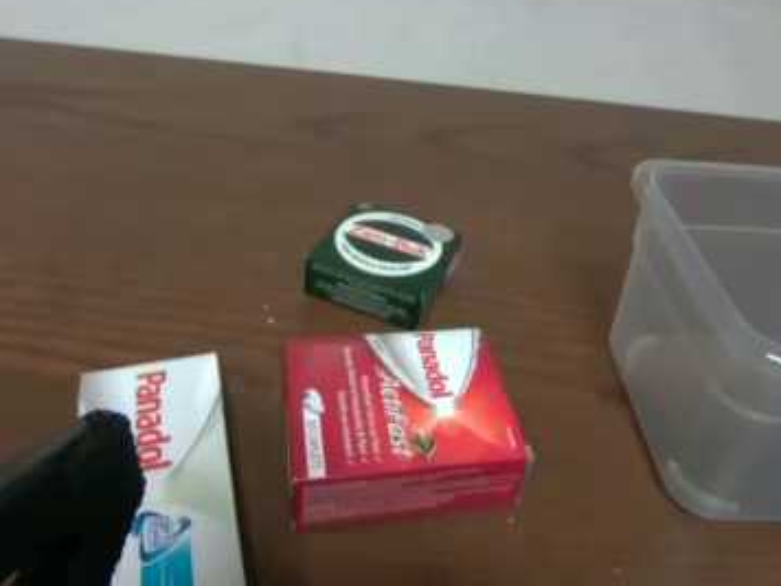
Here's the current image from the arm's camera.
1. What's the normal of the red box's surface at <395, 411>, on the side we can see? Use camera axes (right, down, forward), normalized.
(0.08, -0.75, -0.66)
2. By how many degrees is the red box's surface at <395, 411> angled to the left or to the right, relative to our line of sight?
to the right by 6 deg
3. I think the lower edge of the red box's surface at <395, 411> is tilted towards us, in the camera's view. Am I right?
yep
